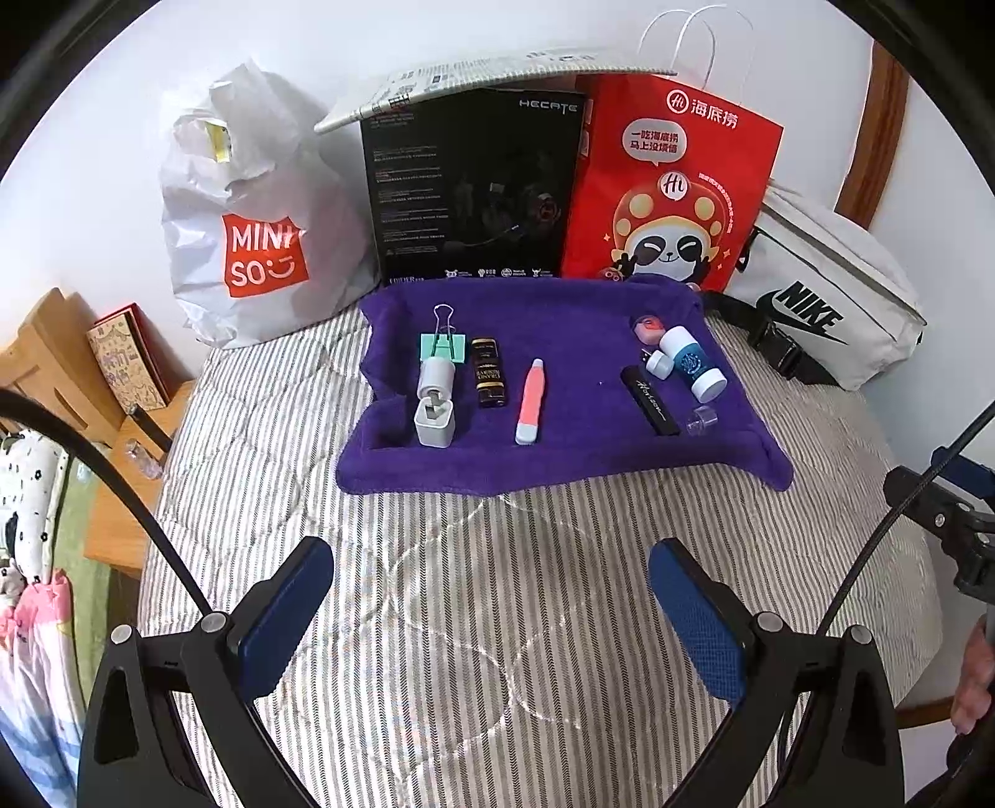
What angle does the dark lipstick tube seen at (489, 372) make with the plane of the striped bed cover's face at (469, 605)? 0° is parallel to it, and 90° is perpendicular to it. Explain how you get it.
Ends: upper (481, 337); lower (496, 408)
Axis, lower to upper (right, down, forward): [-0.16, -0.78, 0.60]
Other normal: [0.03, -0.62, -0.79]
Result: 0°

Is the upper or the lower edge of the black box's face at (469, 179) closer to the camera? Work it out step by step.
Normal (right, down, forward): [0.11, 0.78, -0.62]
Result: the upper edge

